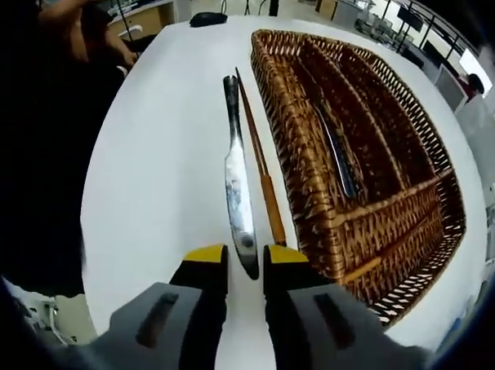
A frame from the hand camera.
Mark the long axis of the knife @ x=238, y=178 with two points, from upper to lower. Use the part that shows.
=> x=230, y=76 and x=247, y=280
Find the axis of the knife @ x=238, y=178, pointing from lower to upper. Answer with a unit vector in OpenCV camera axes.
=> [-0.10, -0.94, 0.34]
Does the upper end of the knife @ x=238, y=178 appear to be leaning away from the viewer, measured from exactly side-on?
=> yep
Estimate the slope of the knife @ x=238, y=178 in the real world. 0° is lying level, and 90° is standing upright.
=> 0 degrees
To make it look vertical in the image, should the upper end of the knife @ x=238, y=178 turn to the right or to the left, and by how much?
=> turn it right by 5 degrees
